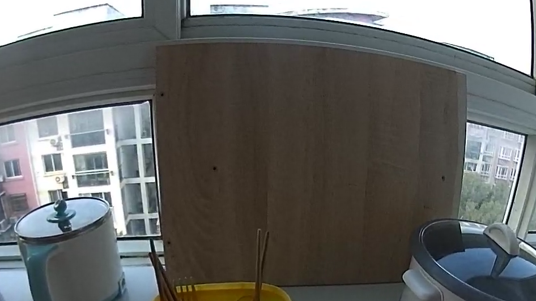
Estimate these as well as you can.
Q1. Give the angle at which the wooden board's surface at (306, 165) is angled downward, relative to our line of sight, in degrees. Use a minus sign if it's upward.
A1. 6

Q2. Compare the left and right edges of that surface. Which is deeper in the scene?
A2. The right edge.

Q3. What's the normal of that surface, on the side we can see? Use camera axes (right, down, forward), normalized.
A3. [0.12, 0.06, -0.99]

